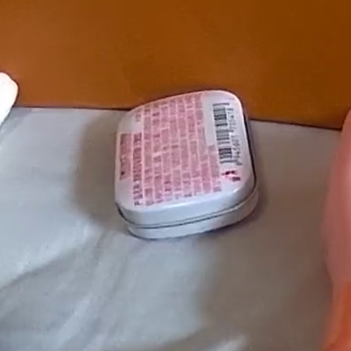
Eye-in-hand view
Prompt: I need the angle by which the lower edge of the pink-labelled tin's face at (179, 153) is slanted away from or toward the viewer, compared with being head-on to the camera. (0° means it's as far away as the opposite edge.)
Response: toward the viewer by 47°

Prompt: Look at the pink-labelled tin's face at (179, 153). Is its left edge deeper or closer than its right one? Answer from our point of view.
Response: deeper

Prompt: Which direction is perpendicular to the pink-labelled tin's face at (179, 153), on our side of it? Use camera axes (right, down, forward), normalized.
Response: x=-0.23, y=-0.69, z=-0.69

